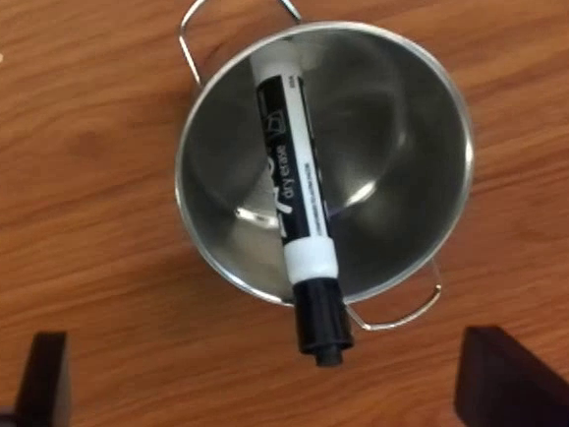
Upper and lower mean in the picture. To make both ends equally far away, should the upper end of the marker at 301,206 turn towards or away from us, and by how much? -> Turn it towards us by 19 deg
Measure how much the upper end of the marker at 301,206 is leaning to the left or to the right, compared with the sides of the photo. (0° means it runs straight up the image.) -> To the left by 10 deg
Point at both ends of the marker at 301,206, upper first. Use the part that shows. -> 271,42 and 330,366
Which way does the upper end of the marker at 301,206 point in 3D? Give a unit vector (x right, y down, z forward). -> [-0.17, -0.94, 0.31]
